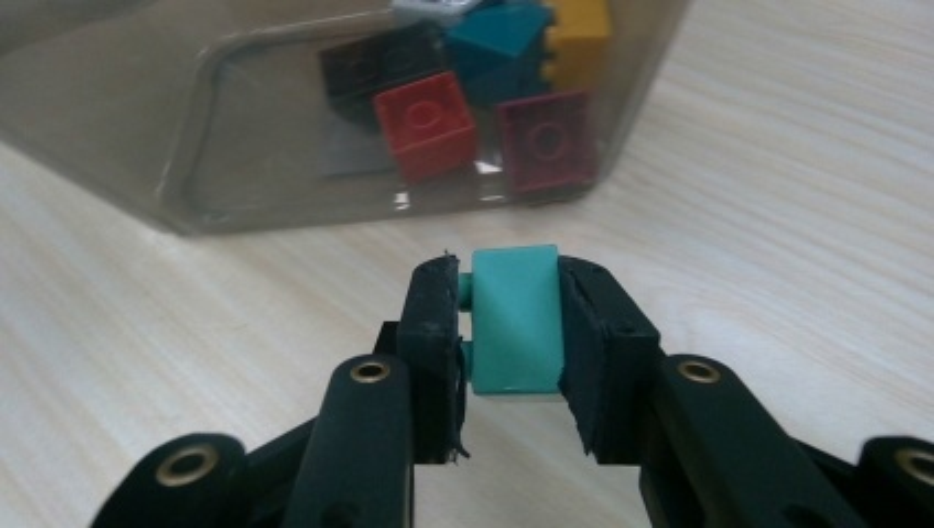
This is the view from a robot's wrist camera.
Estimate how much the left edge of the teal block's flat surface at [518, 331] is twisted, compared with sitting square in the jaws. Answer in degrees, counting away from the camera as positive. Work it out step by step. Normal (right, down, forward): [-0.06, -0.43, -0.90]
Line between the fingertips: [1.00, 0.01, 0.01]
Result: 4
